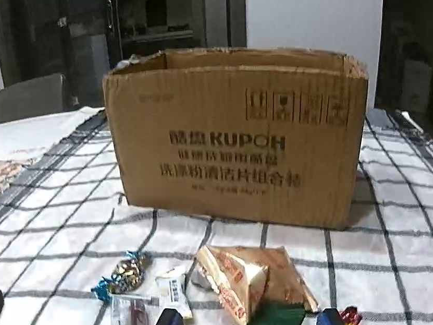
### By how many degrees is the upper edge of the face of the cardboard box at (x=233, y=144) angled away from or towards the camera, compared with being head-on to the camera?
25° towards

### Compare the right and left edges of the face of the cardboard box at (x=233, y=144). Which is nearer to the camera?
right

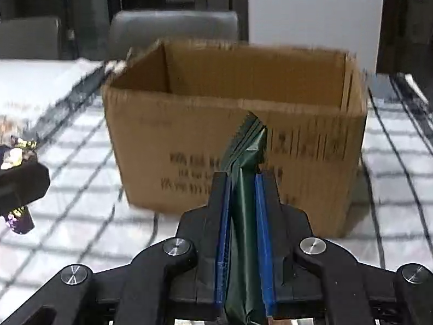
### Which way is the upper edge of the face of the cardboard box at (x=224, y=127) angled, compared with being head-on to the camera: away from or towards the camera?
towards

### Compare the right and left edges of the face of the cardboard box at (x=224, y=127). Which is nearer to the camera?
right

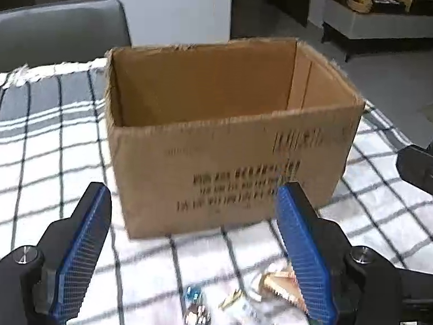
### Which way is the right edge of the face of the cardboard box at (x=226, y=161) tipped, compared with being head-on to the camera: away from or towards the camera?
away

